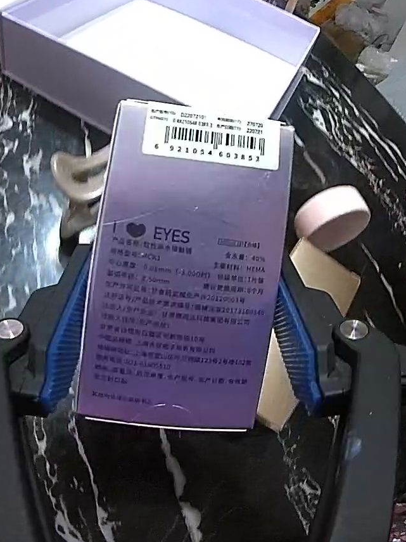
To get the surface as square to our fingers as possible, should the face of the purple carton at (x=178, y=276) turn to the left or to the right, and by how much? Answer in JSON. {"turn": "left", "degrees": 4}
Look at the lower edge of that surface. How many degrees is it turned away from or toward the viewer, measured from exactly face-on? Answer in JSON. {"direction": "away", "degrees": 6}
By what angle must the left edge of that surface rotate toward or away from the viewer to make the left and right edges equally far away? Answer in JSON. {"turn": "away", "degrees": 4}
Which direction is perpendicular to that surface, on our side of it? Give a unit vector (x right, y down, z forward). x=0.14, y=0.08, z=-0.99
